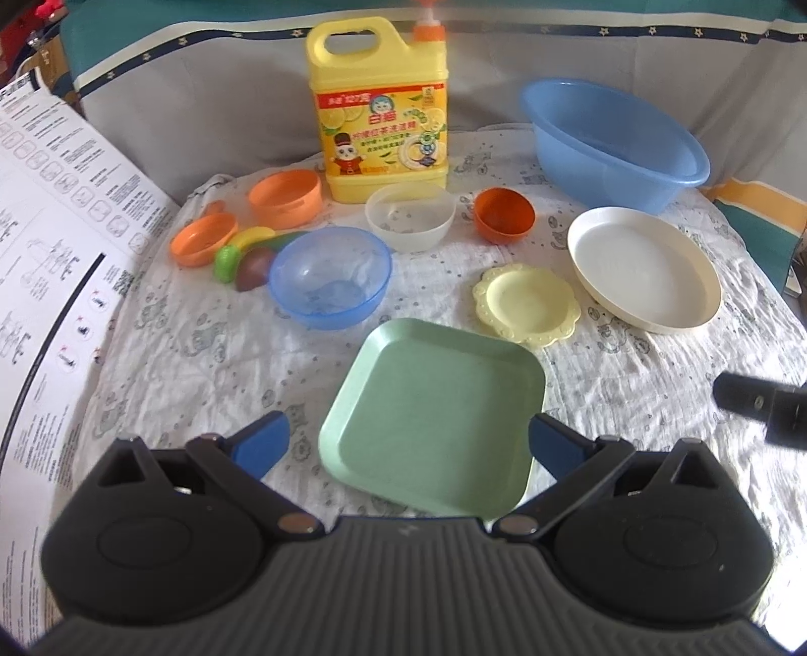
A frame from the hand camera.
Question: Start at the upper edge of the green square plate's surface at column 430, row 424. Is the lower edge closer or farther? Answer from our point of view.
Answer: closer

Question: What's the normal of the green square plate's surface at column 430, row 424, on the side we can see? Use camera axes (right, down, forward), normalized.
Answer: x=-0.07, y=-0.62, z=-0.78

